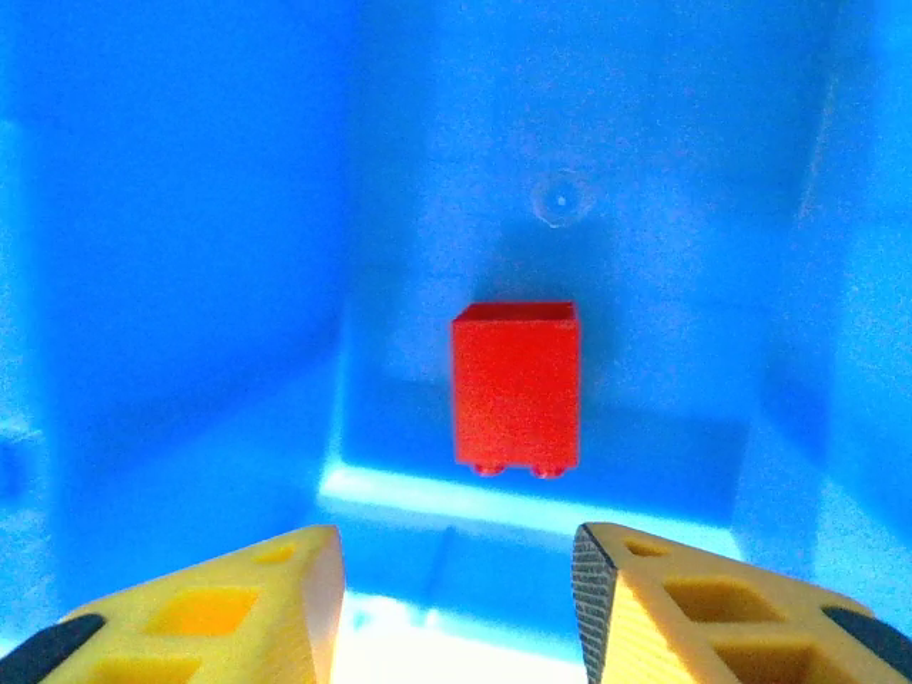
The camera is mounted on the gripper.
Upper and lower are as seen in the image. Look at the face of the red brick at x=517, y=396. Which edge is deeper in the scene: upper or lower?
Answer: the lower edge
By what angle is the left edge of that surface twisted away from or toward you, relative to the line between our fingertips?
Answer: 9° away from me
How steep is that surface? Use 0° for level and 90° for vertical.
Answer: 1°
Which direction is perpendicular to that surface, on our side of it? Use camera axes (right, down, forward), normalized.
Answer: x=-0.16, y=0.20, z=-0.97
